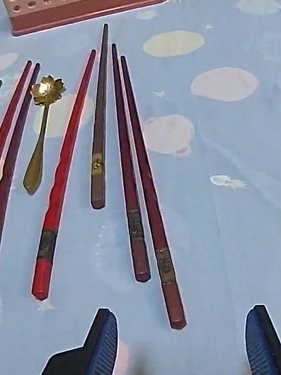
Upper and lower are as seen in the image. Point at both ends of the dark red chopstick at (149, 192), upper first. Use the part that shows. (122, 55) and (179, 328)
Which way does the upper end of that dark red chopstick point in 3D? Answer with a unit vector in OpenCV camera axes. [-0.14, -0.72, 0.68]
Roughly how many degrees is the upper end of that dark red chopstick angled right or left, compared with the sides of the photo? left by 12 deg
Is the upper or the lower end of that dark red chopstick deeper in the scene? upper
